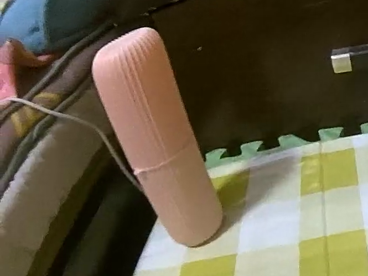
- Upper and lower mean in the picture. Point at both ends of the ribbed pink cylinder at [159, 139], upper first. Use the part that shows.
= [125, 34] and [204, 242]
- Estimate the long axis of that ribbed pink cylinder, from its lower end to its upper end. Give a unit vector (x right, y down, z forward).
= [-0.34, -0.84, -0.43]
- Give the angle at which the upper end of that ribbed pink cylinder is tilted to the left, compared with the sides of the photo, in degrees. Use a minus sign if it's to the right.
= 21
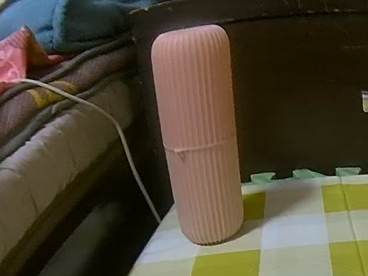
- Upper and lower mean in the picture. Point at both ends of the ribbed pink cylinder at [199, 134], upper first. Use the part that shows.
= [187, 28] and [215, 242]
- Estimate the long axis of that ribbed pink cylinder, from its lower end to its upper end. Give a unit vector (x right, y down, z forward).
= [-0.17, -0.95, -0.27]
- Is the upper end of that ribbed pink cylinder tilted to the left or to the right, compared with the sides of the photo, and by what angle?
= left by 7°
